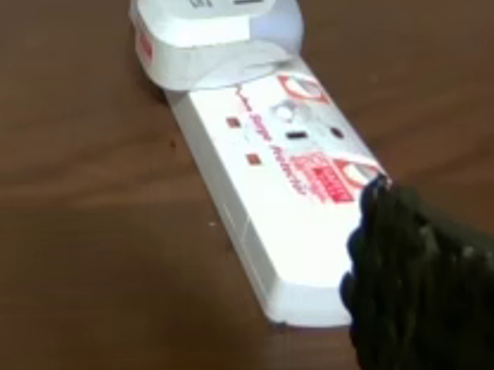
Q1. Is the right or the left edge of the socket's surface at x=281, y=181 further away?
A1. the right edge

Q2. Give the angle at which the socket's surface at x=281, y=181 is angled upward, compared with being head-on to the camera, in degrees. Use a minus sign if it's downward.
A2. 44

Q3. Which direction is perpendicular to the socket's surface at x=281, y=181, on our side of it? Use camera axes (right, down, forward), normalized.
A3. x=0.09, y=-0.69, z=-0.72

